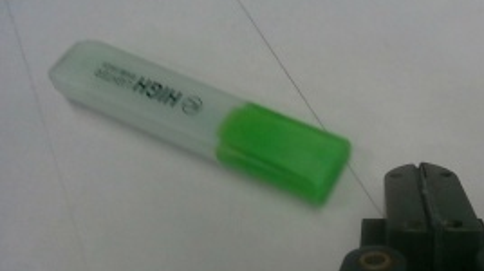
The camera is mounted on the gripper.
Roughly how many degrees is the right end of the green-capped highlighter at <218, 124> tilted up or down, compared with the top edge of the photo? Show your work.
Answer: Ends: right <341, 174>; left <55, 58>
Result: Down by 22 deg.
